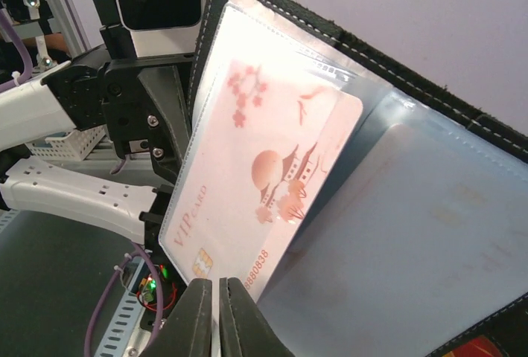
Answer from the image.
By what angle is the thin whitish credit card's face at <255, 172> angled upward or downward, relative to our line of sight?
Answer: 0 degrees
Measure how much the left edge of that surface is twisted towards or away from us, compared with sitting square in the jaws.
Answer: 48 degrees away
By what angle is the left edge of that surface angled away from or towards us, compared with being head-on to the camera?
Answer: 42 degrees away
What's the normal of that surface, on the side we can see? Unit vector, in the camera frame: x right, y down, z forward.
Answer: x=-0.65, y=0.01, z=-0.76
